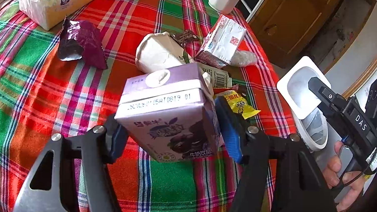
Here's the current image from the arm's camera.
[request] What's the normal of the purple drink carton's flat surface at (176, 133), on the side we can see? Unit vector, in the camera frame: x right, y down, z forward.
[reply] [0.06, 0.75, -0.66]
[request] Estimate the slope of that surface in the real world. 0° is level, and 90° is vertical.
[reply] 75°
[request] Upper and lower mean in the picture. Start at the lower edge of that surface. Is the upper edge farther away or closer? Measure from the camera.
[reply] Closer
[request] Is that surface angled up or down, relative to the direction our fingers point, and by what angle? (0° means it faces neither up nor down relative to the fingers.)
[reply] Down by 15°
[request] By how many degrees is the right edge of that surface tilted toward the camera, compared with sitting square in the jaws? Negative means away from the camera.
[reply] 1
